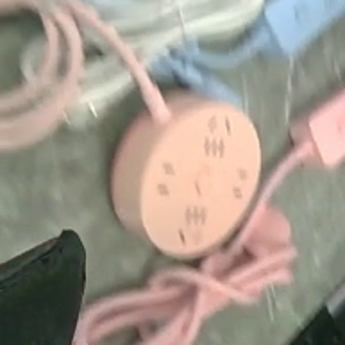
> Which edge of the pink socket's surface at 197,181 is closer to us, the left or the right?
Left.
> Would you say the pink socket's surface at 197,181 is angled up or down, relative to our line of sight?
Down.
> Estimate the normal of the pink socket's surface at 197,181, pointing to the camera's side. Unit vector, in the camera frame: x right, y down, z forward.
[0.63, 0.26, -0.73]
